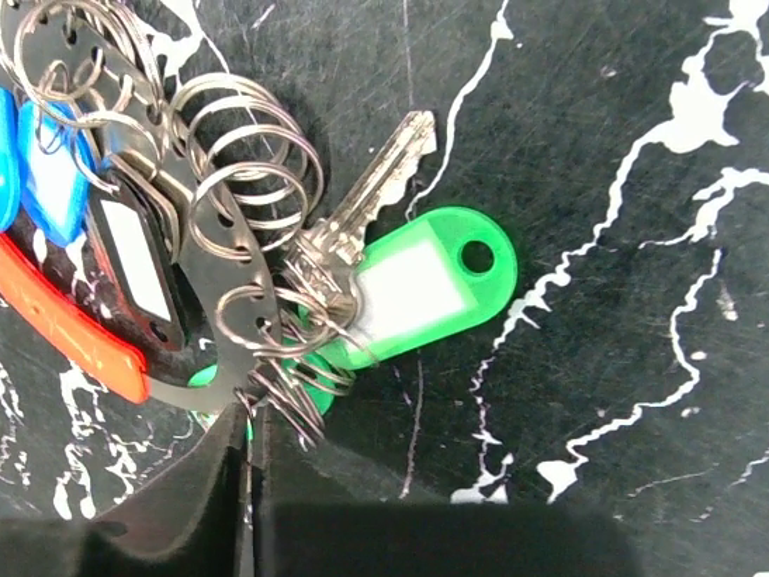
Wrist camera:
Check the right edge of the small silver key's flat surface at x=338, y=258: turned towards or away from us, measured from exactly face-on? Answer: towards
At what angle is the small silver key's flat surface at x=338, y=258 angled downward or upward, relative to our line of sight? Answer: down by 13 deg
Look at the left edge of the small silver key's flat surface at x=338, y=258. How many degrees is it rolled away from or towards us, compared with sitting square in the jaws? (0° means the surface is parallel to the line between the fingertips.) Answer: away by 25 deg
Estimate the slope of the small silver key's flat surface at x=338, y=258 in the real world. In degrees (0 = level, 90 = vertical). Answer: 13 deg
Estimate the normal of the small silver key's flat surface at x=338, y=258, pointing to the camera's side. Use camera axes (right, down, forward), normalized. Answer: x=-0.26, y=0.26, z=-0.93
